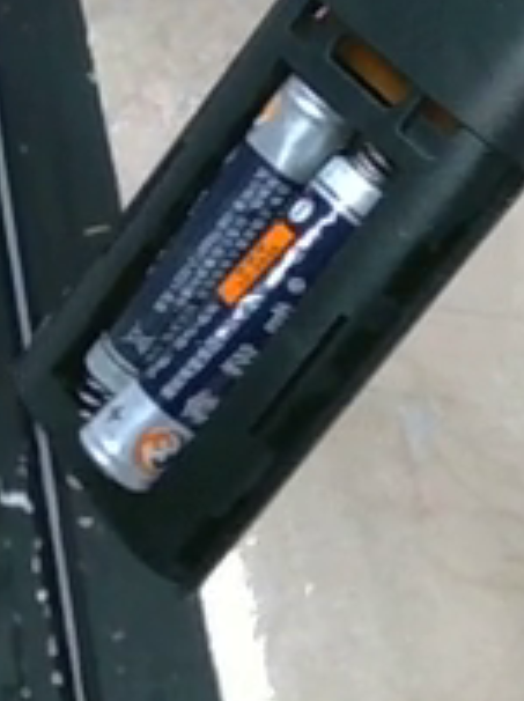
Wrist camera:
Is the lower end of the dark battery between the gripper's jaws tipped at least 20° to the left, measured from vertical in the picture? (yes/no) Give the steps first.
Ends: lower (108, 476); upper (371, 158)
Result: yes
